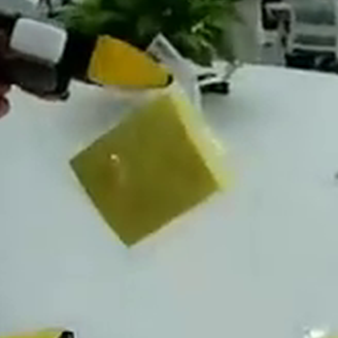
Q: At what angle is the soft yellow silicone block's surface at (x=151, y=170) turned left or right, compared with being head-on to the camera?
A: 17 deg left
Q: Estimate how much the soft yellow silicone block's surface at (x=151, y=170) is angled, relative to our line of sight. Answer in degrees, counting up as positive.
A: -6
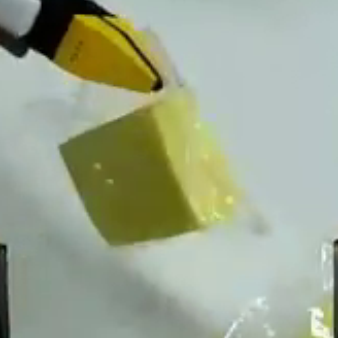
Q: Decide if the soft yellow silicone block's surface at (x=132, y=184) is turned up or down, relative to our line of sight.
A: down
